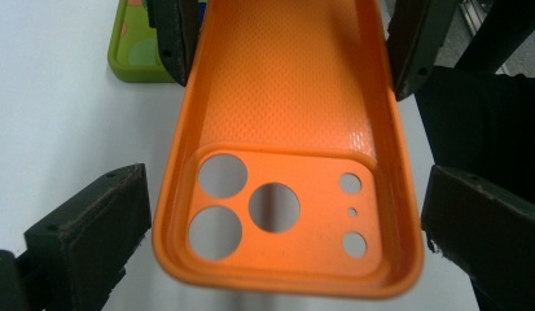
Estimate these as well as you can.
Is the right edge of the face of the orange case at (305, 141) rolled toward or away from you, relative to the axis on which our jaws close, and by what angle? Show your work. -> Normal (right, down, forward): (0.06, -0.43, -0.90)
Line between the fingertips: (1.00, 0.01, 0.02)
Result: away by 2°
